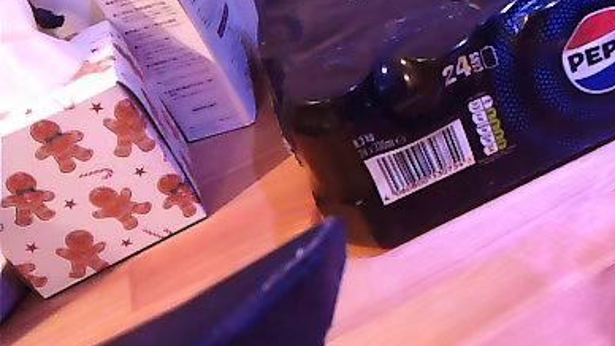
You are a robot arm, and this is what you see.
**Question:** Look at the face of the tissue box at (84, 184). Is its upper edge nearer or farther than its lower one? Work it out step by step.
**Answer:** Normal (right, down, forward): x=0.27, y=0.55, z=-0.79
Result: nearer

